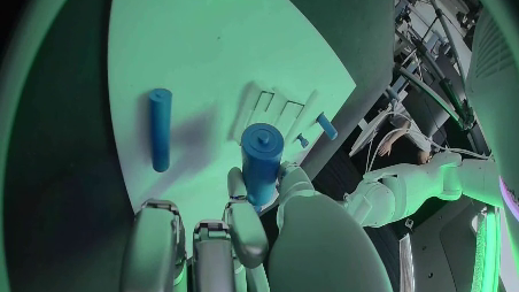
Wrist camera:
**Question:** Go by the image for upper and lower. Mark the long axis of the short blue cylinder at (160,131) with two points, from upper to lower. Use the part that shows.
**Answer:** (161,88) and (161,172)

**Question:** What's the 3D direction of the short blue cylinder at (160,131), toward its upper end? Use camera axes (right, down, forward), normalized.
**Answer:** x=0.41, y=-0.74, z=-0.54

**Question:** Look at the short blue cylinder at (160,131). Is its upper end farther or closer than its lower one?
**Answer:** closer

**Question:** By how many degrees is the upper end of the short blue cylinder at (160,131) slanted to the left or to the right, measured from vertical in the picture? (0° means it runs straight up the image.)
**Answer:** 0 degrees

